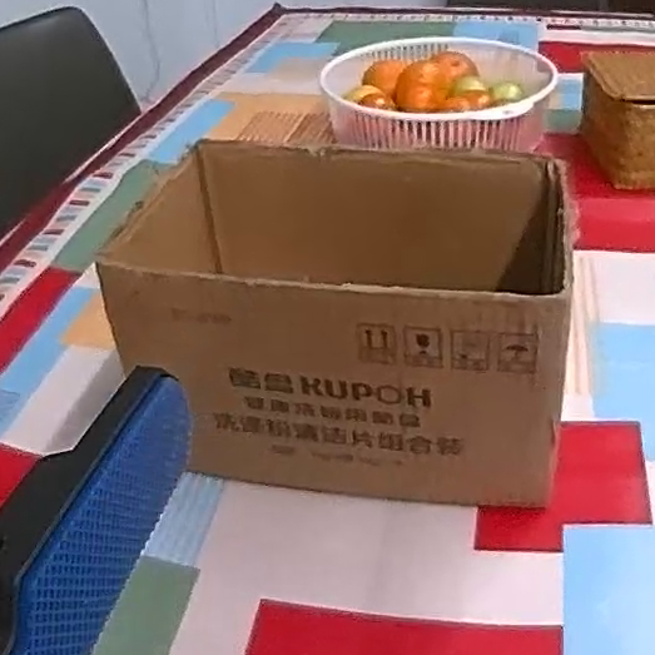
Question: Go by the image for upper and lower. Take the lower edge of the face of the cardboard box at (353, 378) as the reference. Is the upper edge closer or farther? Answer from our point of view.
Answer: Closer.

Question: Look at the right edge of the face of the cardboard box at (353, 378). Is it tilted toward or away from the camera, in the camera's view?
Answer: Toward.

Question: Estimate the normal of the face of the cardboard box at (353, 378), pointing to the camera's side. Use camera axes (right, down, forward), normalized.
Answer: x=-0.24, y=0.62, z=-0.74

